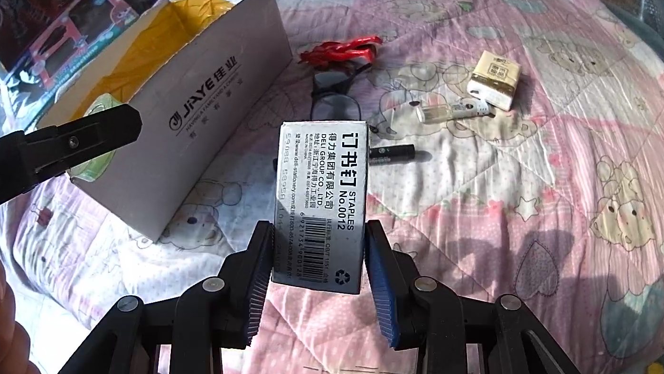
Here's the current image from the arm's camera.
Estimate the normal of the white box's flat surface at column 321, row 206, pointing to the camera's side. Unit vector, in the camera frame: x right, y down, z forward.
[-0.23, -0.05, -0.97]
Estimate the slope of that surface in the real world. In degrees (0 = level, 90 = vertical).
28°
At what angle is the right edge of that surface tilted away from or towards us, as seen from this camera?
16° towards us
